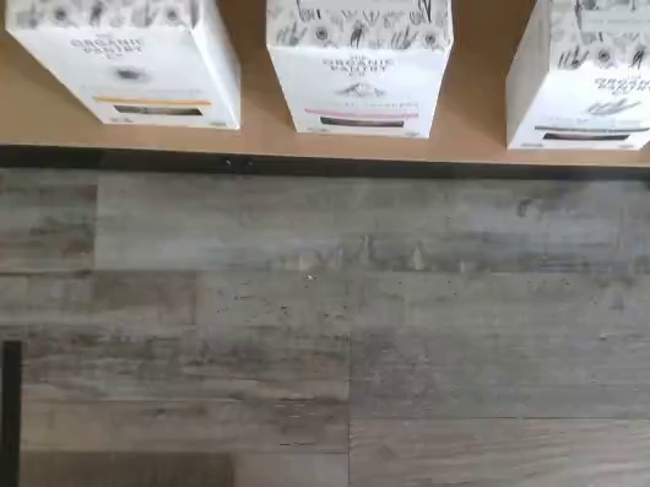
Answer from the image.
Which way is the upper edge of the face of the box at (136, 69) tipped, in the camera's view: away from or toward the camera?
toward
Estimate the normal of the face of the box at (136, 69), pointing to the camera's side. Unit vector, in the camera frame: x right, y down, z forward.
(-0.02, 0.98, -0.20)
